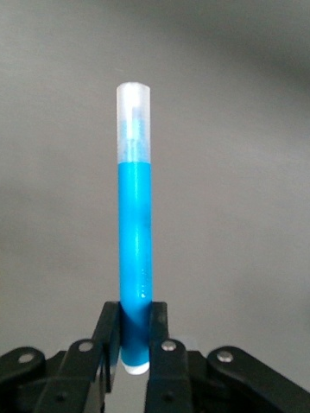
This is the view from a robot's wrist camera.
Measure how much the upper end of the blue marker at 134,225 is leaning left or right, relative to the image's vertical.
left by 1°
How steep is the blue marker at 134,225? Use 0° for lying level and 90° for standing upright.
10°
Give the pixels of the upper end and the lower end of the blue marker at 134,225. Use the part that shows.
132,83 and 137,373
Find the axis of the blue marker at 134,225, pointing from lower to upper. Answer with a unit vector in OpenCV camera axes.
(-0.02, -1.00, 0.02)
